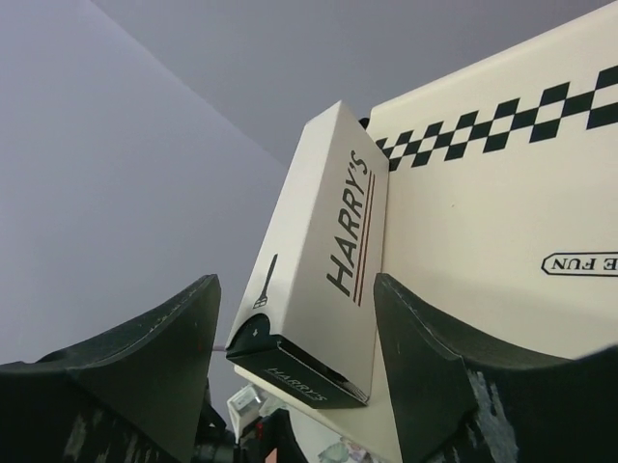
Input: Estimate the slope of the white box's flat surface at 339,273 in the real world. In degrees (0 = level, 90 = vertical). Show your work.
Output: Normal (right, down, forward): x=0.74, y=-0.34, z=-0.58
Up: x=-0.69, y=-0.57, z=-0.46
Result: 87 deg
